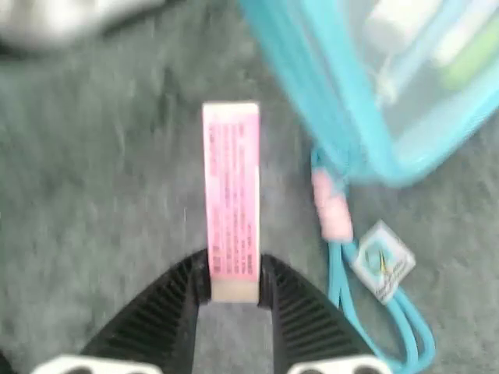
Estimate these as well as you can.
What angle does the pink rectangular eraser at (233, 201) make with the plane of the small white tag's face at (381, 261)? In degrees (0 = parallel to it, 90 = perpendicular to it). 12°
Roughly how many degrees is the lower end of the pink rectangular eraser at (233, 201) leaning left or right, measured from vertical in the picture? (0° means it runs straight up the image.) right by 1°
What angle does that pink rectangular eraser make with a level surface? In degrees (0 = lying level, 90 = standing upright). 12°
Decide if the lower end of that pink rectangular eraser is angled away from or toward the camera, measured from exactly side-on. away
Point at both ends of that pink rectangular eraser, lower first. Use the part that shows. (234, 302) and (231, 102)
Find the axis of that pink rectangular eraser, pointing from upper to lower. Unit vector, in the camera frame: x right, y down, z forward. x=0.00, y=0.91, z=0.41
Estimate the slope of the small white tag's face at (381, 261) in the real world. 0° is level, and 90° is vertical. 1°
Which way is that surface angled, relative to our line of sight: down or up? down
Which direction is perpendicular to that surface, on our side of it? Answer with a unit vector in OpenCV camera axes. x=0.06, y=0.21, z=-0.98
